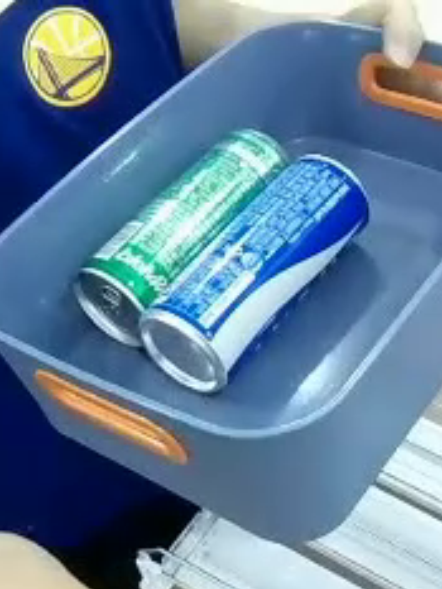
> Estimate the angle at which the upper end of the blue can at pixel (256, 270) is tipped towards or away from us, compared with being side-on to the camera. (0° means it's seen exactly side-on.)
away by 32°
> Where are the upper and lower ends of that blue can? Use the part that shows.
(350, 172) and (164, 370)
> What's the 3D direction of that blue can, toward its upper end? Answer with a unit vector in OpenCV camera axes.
[0.59, -0.65, 0.48]
